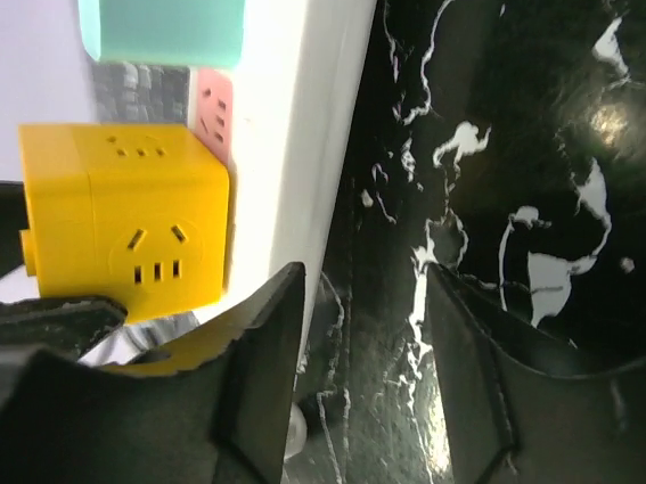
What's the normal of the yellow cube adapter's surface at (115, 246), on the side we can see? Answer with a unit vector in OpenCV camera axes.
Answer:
[0.49, 0.44, -0.75]
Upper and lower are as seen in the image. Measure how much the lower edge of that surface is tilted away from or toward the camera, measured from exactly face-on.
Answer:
Away by 27 degrees.
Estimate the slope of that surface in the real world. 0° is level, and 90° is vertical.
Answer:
85 degrees.
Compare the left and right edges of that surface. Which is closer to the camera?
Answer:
Left.
